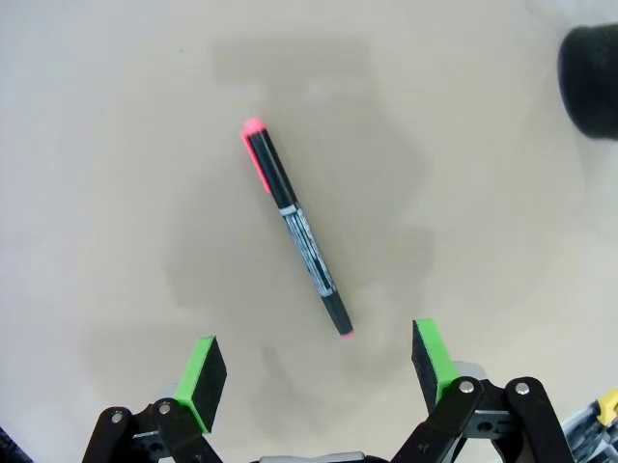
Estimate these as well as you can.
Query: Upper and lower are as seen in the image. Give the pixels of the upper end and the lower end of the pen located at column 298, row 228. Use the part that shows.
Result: column 248, row 120 and column 349, row 337
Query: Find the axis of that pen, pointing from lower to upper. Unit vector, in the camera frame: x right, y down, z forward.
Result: x=-0.39, y=-0.87, z=-0.31
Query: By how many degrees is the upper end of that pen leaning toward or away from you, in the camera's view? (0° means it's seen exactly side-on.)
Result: 19 deg toward
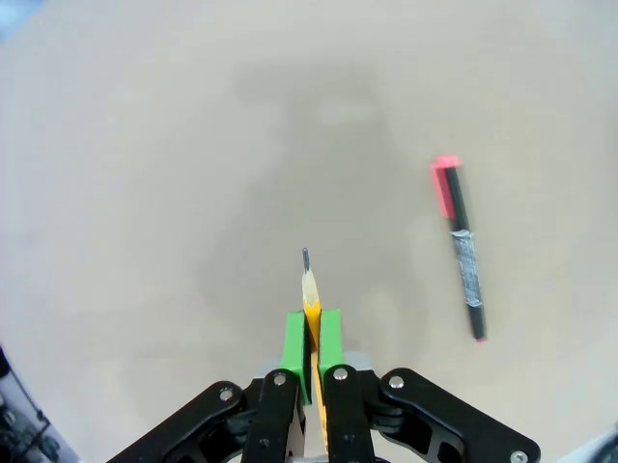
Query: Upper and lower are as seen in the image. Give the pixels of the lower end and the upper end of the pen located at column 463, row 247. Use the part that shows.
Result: column 481, row 340 and column 439, row 156
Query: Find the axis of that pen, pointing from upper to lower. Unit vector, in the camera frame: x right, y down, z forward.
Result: x=0.35, y=0.91, z=0.22
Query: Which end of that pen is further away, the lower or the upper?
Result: Lower
